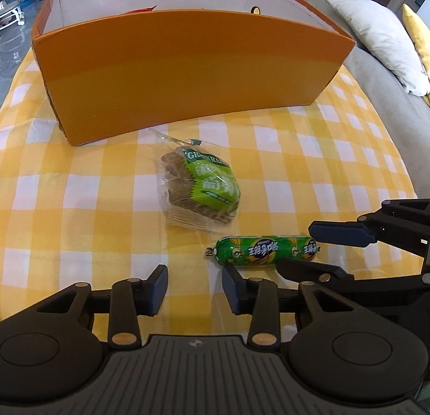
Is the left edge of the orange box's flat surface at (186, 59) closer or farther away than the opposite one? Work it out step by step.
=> Normal (right, down, forward): [0.39, 0.89, -0.26]
Result: Closer.
